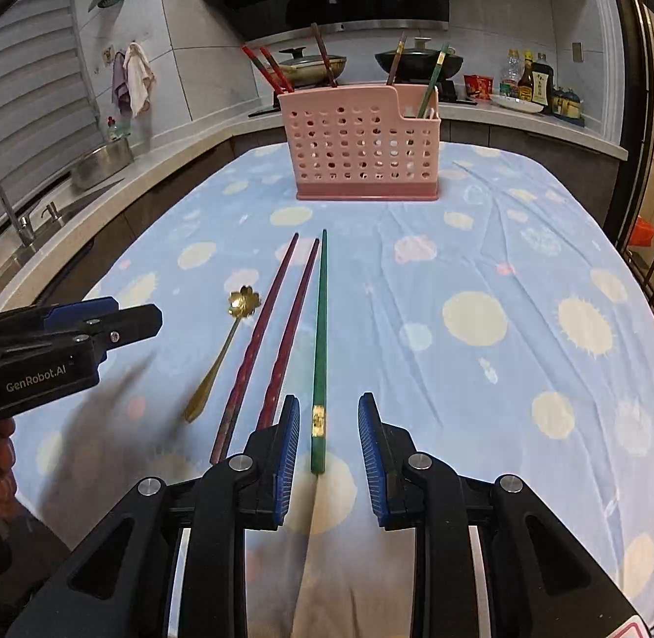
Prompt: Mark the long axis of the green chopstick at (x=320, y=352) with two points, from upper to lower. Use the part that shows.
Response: (x=325, y=229) and (x=317, y=474)

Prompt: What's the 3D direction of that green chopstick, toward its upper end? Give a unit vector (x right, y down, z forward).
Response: (0.01, -0.72, 0.70)

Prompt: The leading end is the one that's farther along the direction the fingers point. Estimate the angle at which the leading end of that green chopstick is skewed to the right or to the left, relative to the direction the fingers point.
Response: to the right by 1°

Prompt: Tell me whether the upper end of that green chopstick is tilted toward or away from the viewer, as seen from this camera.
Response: away from the viewer

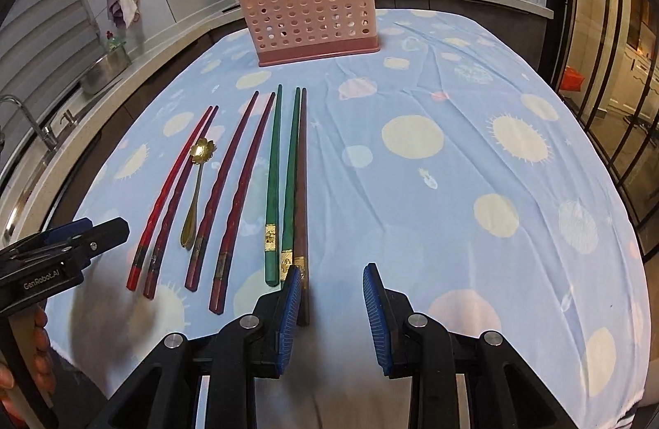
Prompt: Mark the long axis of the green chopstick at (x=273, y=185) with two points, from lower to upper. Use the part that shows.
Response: (x=272, y=286) and (x=280, y=84)

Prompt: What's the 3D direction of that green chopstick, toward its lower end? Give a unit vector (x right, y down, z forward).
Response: (0.11, 0.81, -0.57)

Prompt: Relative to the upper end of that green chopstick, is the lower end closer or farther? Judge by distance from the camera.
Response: closer

